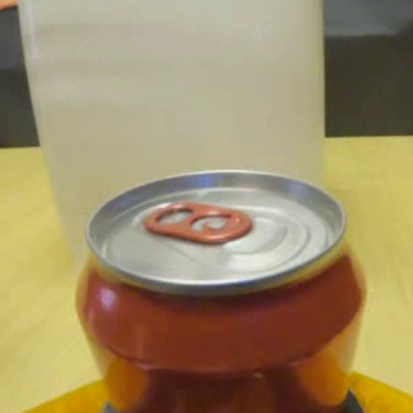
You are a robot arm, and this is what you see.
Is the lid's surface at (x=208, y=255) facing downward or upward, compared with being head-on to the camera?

up

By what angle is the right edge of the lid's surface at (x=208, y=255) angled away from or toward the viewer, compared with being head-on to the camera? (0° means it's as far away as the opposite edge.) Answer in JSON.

{"direction": "toward", "degrees": 7}

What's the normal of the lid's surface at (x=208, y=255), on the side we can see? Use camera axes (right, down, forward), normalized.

(-0.08, -0.87, -0.49)

